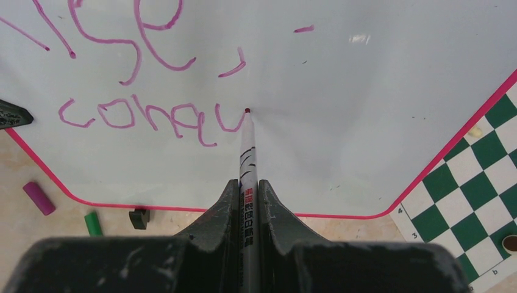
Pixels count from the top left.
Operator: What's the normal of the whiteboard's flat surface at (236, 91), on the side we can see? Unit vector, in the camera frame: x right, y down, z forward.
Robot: [-0.02, 0.75, -0.66]
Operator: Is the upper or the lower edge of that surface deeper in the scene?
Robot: The lower edge.
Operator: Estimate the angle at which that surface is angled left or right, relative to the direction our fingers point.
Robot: 2 deg left.
